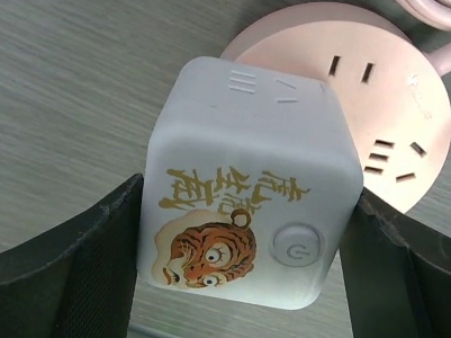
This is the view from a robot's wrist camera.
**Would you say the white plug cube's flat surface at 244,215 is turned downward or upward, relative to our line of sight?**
Down

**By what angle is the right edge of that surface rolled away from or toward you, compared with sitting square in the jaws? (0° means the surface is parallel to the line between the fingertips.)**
Away by 1°

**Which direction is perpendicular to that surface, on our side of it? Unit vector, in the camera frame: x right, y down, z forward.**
(-0.03, 0.49, -0.87)

